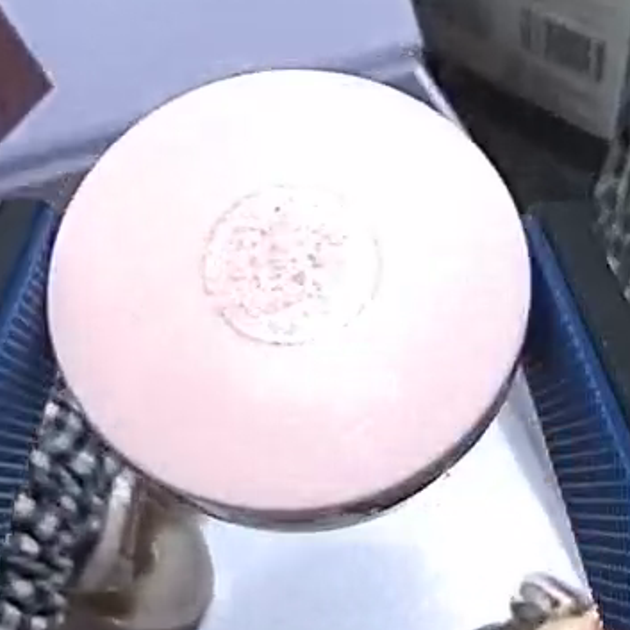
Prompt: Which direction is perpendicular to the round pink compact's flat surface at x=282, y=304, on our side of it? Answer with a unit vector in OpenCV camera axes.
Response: x=-0.07, y=-0.31, z=-0.95

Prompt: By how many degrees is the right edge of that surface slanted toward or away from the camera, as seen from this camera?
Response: toward the camera by 6°

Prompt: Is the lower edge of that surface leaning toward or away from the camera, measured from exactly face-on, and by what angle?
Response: toward the camera by 19°

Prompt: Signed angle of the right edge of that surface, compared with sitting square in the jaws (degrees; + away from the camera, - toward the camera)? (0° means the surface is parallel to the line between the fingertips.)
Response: -5

